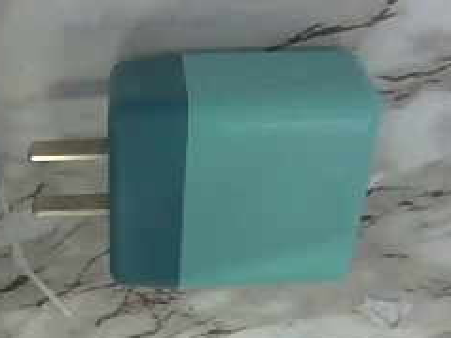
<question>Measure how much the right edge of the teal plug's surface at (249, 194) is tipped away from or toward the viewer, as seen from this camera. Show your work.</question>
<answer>Normal (right, down, forward): [0.13, 0.50, -0.86]
Result: 10 deg away from the viewer</answer>
